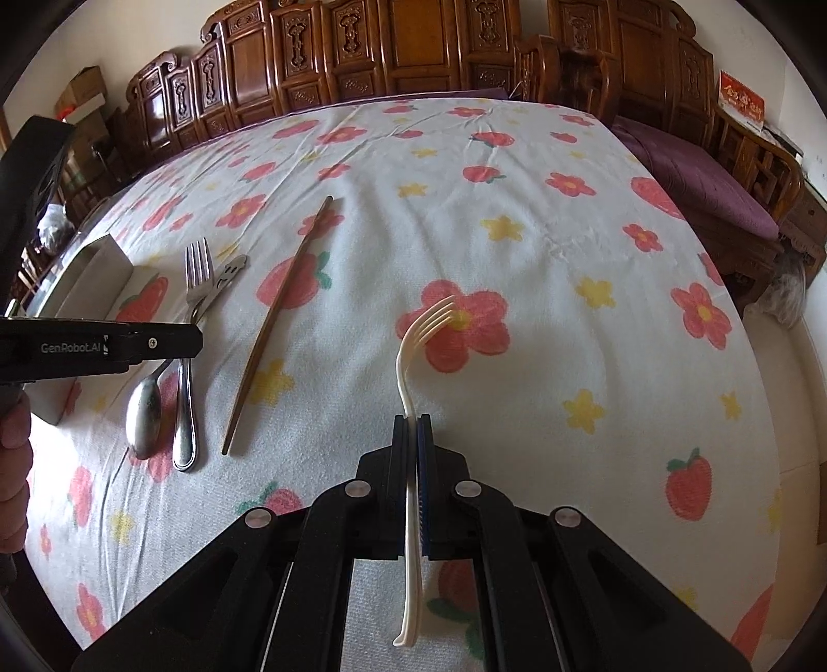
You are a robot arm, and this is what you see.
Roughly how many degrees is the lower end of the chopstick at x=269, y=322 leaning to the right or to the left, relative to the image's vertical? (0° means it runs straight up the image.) left by 22°
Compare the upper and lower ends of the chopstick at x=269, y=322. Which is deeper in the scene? upper
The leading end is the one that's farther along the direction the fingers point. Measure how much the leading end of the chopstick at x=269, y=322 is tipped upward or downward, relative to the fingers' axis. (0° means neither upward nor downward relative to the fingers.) up by 44°
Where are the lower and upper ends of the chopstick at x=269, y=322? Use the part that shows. x=225, y=455 and x=330, y=195
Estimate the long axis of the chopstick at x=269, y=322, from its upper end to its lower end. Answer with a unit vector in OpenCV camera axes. x=-0.10, y=0.83, z=-0.56
